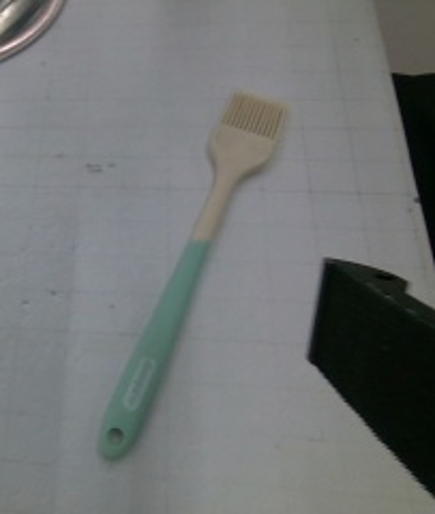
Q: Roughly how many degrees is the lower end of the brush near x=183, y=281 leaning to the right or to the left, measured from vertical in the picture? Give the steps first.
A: Ends: lower x=107, y=459; upper x=261, y=97
Result: 23 degrees left
